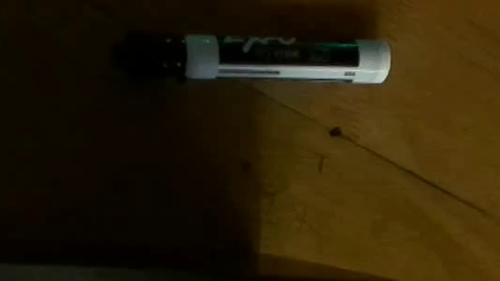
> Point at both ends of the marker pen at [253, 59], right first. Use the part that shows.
[390, 65] and [114, 53]
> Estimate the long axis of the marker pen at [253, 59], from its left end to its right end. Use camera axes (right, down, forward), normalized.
(0.97, 0.00, 0.26)
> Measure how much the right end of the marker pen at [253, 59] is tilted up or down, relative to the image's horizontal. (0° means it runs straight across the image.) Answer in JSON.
{"direction": "down", "degrees": 2}
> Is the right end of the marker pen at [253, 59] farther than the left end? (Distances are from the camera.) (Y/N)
Y
